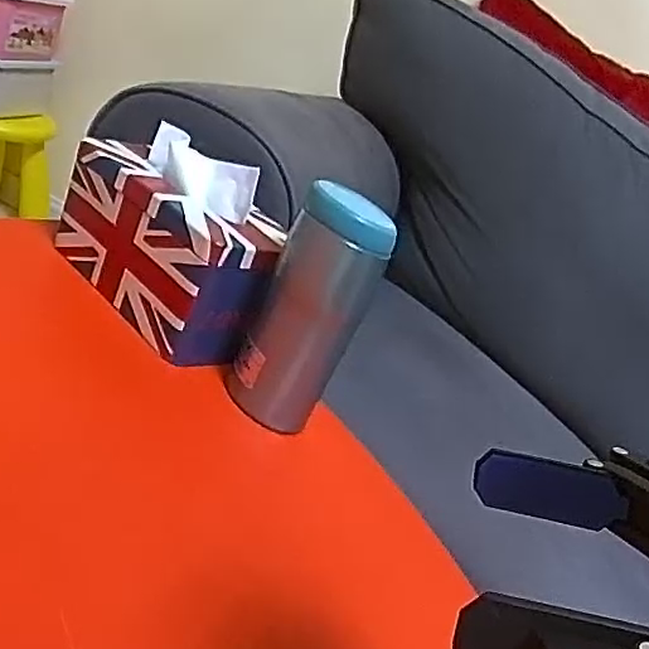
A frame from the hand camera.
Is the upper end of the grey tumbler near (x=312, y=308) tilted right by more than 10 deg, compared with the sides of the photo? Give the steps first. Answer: Ends: upper (x=361, y=195); lower (x=255, y=419)
Result: yep
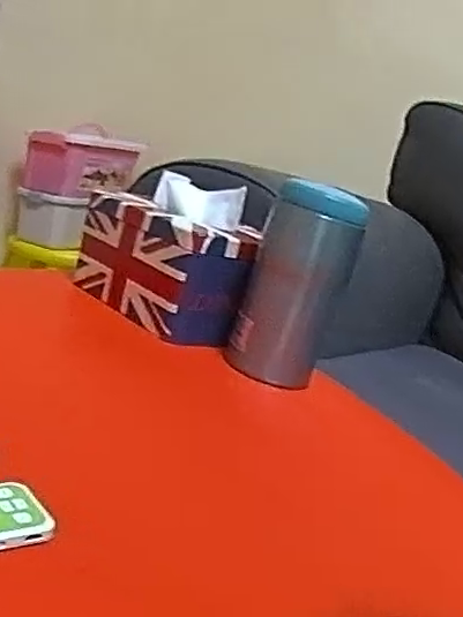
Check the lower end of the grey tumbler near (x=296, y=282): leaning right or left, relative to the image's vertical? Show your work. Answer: Ends: lower (x=262, y=381); upper (x=328, y=185)
Result: left
